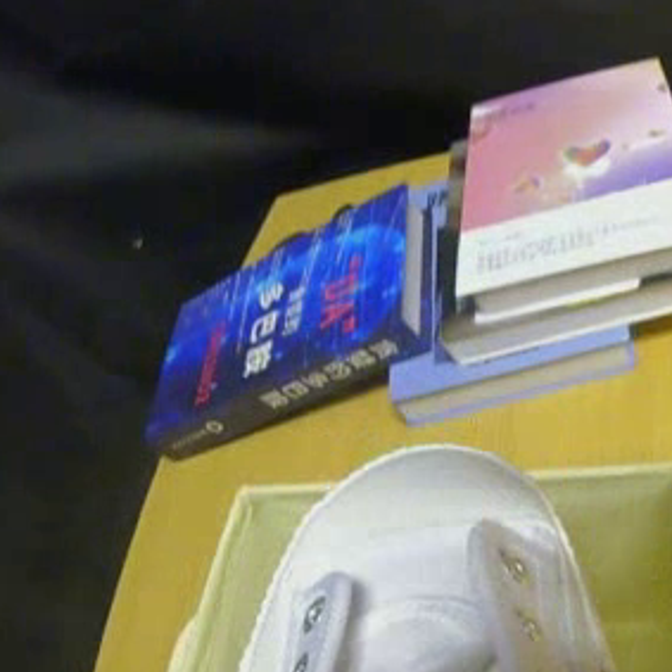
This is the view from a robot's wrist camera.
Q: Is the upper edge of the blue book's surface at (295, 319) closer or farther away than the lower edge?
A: farther away
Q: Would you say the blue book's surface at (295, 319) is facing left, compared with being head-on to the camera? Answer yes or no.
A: yes
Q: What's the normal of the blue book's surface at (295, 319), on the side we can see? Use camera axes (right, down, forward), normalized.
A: (-0.62, -0.55, -0.56)
